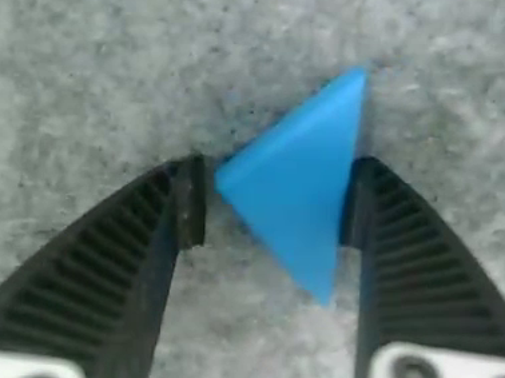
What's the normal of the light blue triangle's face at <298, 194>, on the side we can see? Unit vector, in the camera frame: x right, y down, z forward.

x=0.02, y=0.44, z=-0.90

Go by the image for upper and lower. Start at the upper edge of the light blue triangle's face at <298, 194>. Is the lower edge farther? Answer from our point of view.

Yes

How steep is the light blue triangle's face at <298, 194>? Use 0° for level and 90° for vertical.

3°

